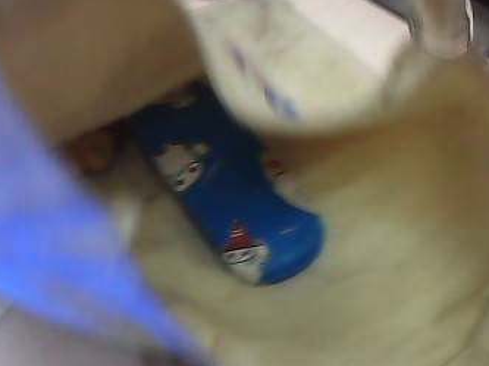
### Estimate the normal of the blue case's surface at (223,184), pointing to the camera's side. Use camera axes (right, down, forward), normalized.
x=-0.01, y=-0.57, z=-0.82

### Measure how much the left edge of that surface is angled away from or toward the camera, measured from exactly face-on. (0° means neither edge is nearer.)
Away from the camera by 3 degrees

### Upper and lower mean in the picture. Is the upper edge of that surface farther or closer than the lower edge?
Farther

